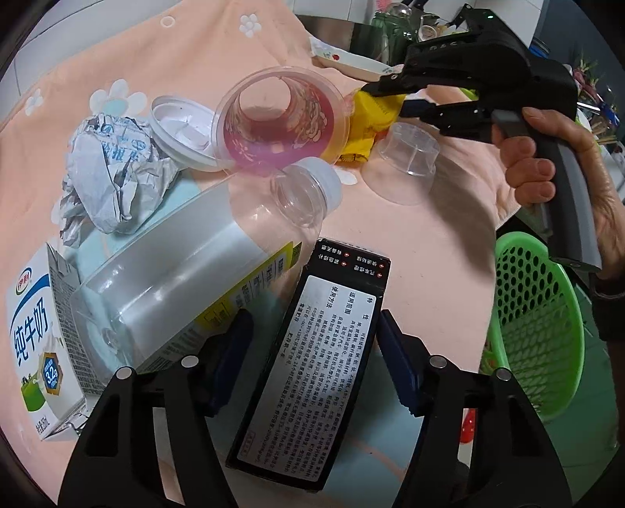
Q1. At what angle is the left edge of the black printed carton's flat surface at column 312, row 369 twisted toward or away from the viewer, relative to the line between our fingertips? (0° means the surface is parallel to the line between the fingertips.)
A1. 7 degrees toward the viewer.

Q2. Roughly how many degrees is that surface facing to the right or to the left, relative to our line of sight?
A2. 8 degrees to the right.

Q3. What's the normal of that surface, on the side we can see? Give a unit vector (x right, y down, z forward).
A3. (0.13, -0.50, -0.86)

